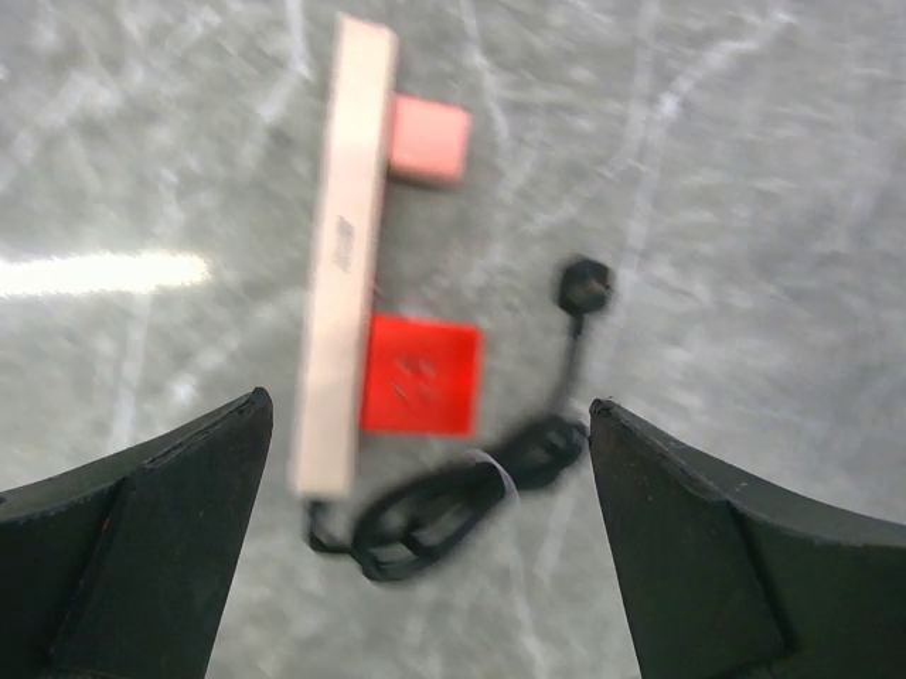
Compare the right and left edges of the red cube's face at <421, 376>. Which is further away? right
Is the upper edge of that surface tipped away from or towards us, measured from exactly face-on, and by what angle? 5 deg towards
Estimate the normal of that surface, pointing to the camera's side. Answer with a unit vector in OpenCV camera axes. (0.24, 0.01, -0.97)
